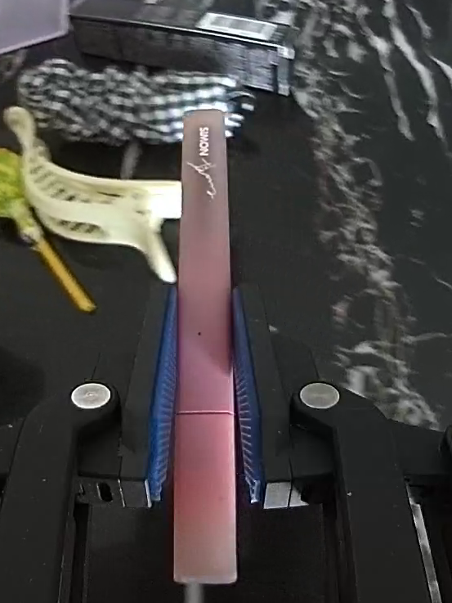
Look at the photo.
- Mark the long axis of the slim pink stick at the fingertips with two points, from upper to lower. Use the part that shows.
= (203, 110) and (204, 583)
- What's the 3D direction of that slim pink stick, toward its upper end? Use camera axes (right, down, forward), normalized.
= (-0.02, -0.93, 0.38)
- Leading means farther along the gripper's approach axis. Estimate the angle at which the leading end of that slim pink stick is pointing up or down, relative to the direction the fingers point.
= up by 37 degrees
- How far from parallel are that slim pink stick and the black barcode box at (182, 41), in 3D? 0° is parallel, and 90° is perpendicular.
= 64 degrees
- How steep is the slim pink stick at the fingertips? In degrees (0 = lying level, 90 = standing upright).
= 2 degrees
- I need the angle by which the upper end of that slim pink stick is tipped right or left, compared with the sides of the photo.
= 0 degrees
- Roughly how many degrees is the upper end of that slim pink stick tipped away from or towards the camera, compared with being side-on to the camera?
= away from the camera by 21 degrees
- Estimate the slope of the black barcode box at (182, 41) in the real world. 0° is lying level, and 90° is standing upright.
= 0 degrees
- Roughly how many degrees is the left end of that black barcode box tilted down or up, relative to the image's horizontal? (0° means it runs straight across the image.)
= up by 10 degrees
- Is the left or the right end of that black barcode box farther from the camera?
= the left end
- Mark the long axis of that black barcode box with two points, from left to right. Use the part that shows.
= (68, 23) and (296, 63)
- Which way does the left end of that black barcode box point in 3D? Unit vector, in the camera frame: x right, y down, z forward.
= (-0.90, -0.35, 0.25)
